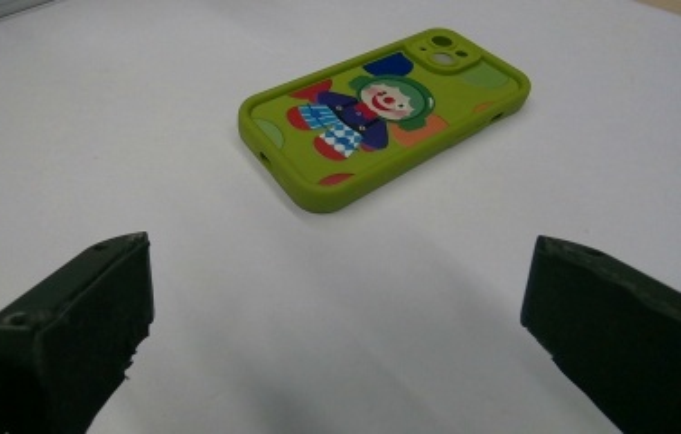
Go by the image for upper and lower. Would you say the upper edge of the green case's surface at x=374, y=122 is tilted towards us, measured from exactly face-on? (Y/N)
N
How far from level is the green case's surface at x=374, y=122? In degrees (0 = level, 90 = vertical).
1°.
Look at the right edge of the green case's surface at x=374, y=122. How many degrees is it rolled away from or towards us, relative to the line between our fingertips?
0°.
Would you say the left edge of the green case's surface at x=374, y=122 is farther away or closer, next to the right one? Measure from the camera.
Closer.
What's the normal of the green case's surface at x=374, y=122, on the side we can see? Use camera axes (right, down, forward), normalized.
[0.10, -0.58, -0.81]
